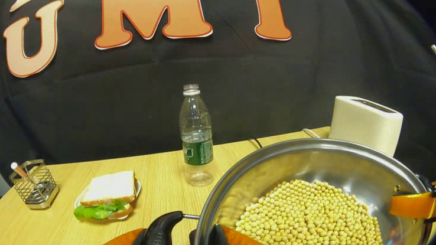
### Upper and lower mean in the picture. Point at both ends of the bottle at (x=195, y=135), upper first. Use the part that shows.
(x=192, y=84) and (x=197, y=186)

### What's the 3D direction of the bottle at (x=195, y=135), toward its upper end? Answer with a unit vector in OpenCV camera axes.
[-0.03, -0.99, -0.14]

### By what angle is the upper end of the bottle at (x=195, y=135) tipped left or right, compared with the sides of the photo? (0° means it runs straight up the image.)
3 degrees left

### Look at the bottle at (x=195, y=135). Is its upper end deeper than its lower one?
No

